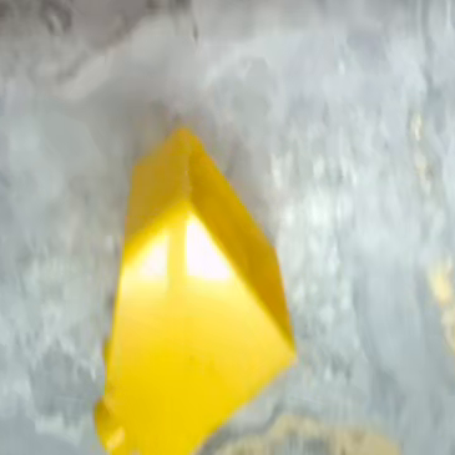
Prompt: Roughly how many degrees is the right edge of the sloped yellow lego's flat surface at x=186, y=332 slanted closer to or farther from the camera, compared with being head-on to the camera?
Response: 0°.

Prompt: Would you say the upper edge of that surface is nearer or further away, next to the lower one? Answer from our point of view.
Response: Nearer.

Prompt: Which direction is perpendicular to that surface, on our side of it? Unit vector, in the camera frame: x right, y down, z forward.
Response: x=0.04, y=0.46, z=-0.89

